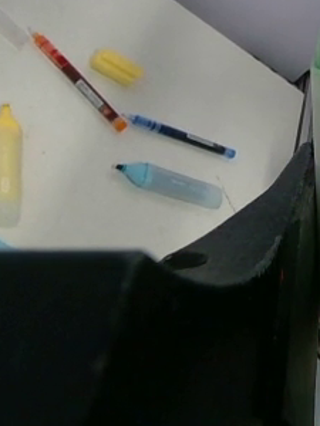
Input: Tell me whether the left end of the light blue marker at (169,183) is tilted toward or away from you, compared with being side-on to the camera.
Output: Toward
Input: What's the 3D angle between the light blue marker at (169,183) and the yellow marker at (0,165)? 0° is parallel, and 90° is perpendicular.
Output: 75°
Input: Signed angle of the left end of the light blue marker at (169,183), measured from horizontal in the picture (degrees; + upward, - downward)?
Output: 17
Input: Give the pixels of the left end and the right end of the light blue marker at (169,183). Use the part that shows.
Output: (114,166) and (222,200)
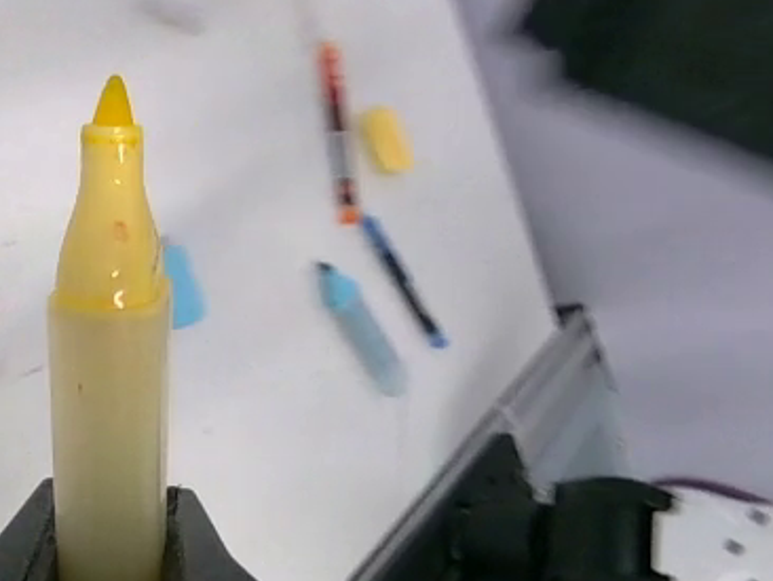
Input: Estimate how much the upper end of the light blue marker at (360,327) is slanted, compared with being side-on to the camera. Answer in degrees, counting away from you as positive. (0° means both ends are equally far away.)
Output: -29
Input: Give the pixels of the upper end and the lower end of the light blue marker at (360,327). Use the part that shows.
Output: (319,262) and (402,394)
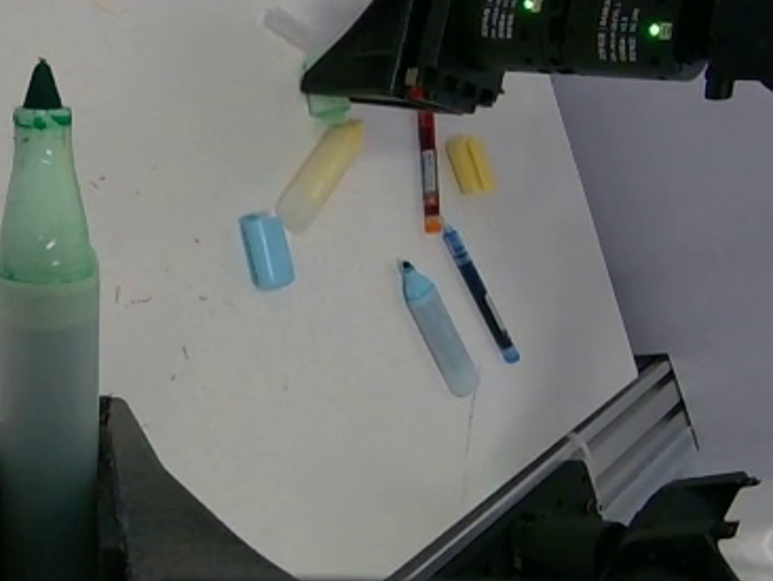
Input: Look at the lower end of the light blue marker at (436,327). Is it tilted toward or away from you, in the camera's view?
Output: Away
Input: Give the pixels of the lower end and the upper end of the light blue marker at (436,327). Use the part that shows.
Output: (470,395) and (403,261)
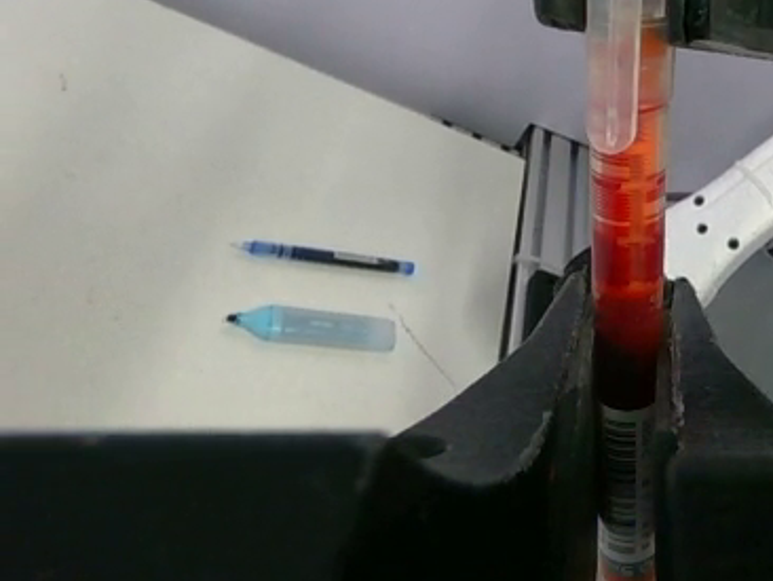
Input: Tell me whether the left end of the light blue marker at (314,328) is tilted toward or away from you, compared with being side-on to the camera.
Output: Toward
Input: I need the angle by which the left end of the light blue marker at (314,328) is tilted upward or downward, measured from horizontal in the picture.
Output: 7° up
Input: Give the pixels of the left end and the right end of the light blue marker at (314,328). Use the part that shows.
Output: (227,317) and (395,337)
